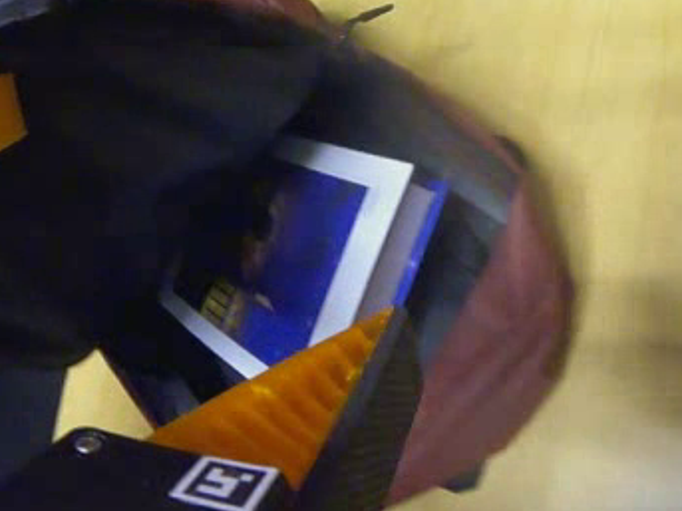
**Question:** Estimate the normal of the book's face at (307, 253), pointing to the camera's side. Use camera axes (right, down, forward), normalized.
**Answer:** x=-0.62, y=-0.12, z=-0.77

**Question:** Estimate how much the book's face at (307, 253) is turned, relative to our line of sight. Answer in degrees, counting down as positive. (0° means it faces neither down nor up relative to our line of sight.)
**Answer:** -10

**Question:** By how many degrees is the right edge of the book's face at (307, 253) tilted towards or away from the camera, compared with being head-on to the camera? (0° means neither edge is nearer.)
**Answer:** towards by 42 degrees

